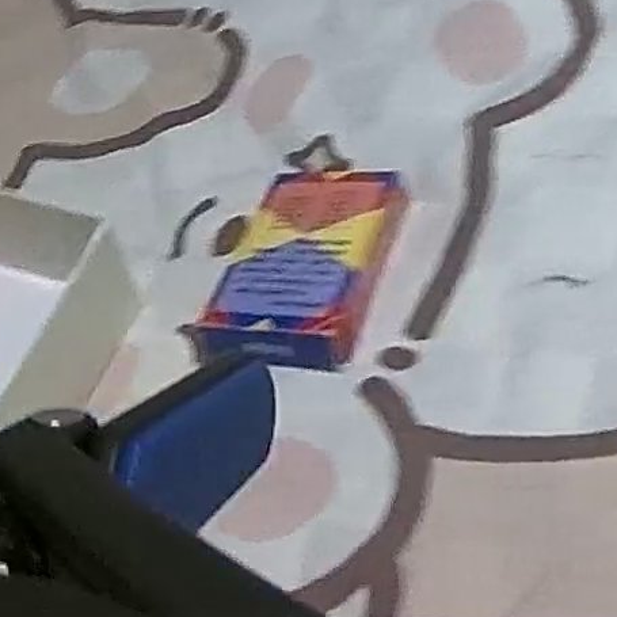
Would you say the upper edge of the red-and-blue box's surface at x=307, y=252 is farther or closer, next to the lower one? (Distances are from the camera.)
Farther

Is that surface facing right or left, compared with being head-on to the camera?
Left

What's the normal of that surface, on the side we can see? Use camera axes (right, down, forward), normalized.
(-0.32, -0.68, -0.66)

